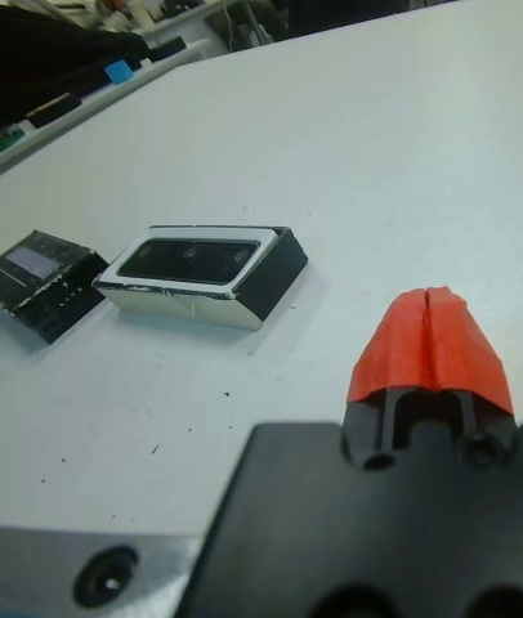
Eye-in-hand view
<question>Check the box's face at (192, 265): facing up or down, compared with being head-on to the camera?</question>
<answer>up</answer>
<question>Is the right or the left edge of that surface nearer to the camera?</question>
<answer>right</answer>
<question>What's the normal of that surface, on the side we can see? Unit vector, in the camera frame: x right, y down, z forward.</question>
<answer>(-0.53, -0.63, -0.57)</answer>
